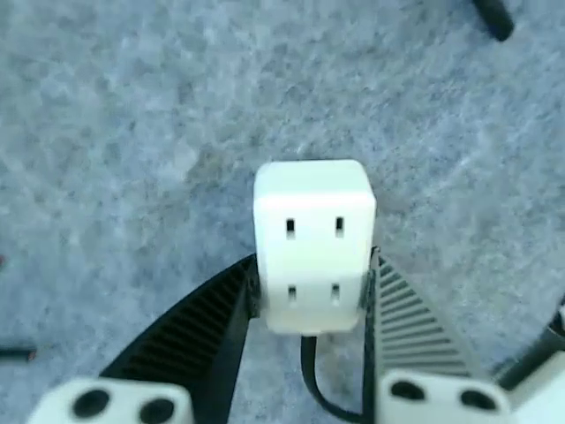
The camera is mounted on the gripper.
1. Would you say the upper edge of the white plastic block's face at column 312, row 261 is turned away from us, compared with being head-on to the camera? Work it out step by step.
Normal (right, down, forward): (0.00, 0.52, -0.85)
Result: No
